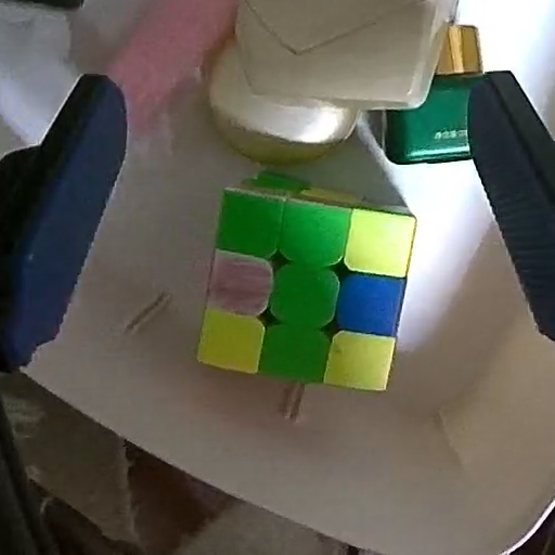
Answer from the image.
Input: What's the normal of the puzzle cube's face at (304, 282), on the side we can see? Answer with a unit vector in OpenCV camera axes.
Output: x=-0.11, y=0.23, z=-0.97
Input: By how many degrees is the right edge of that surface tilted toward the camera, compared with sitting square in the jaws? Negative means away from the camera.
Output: 5
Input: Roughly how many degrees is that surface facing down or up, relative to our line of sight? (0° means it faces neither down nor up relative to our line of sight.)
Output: 14 degrees down.
